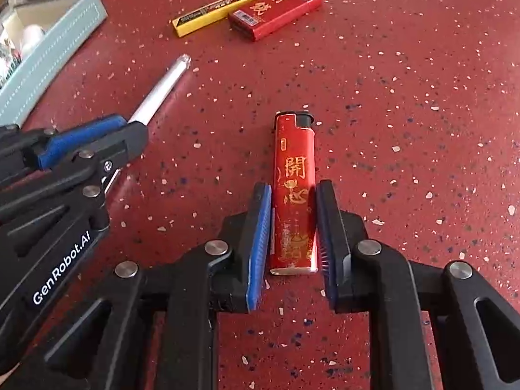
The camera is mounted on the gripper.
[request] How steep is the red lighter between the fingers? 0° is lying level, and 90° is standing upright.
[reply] 2°.
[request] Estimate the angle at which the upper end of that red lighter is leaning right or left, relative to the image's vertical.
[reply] 0°.
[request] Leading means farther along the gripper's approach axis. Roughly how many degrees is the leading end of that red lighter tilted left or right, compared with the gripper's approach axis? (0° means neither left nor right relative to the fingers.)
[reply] 0°.
